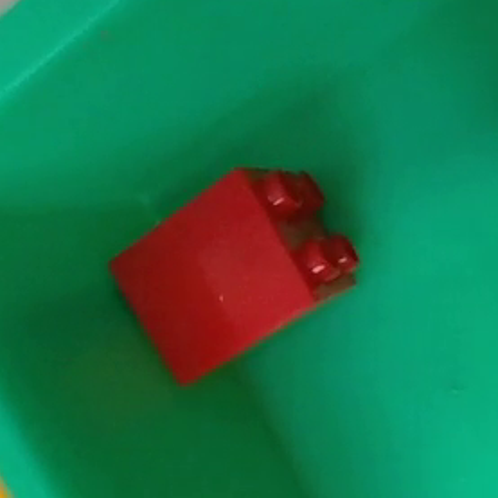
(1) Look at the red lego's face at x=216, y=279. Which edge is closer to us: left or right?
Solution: Right
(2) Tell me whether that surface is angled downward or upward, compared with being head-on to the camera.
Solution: Down
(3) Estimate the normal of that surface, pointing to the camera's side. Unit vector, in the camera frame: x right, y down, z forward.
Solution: (-0.39, 0.10, -0.92)
